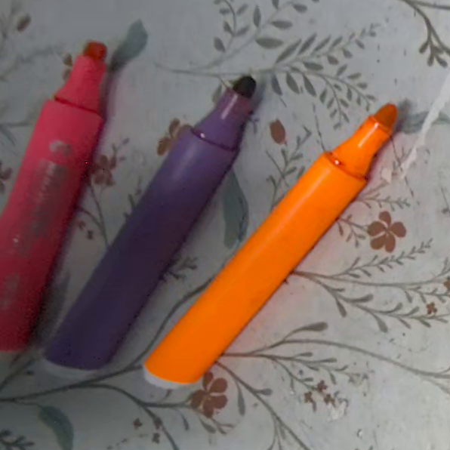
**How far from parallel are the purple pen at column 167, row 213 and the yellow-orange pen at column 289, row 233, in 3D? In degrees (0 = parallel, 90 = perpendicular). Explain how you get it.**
Ends: upper column 250, row 76; lower column 72, row 371
Axis, lower to upper (right, down, forward): x=0.42, y=-0.85, z=-0.32
Other ends: upper column 397, row 108; lower column 158, row 384
Other axis, lower to upper: x=0.51, y=-0.74, z=-0.45
Result: 11°

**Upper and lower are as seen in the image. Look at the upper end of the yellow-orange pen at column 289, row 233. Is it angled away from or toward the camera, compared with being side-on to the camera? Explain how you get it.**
Ends: upper column 397, row 108; lower column 158, row 384
Axis, lower to upper (right, down, forward): x=0.51, y=-0.74, z=-0.45
Result: Toward the camera

